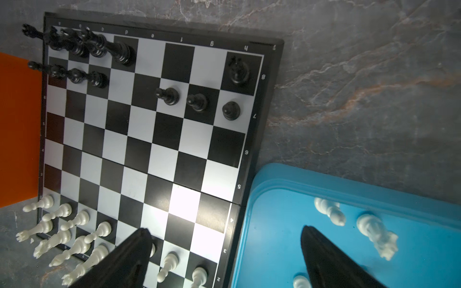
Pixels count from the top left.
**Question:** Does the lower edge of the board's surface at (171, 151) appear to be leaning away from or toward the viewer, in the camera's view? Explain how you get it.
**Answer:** Normal (right, down, forward): (-0.21, 0.10, -0.97)
Result: away

